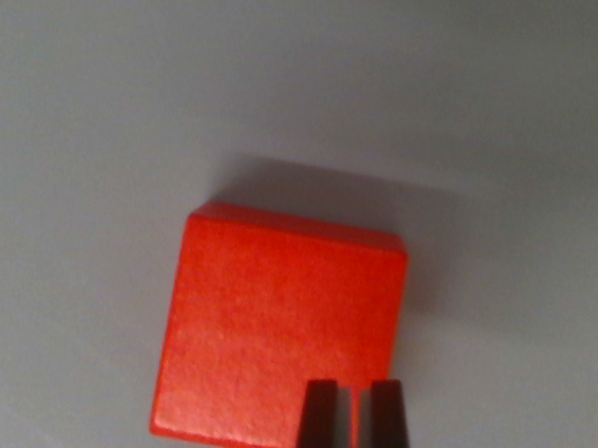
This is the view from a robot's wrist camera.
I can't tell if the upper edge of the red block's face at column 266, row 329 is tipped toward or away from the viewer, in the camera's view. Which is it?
toward
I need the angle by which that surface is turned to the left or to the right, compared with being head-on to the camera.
left by 4 deg
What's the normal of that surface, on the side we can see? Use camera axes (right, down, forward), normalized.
x=-0.03, y=0.15, z=-0.99
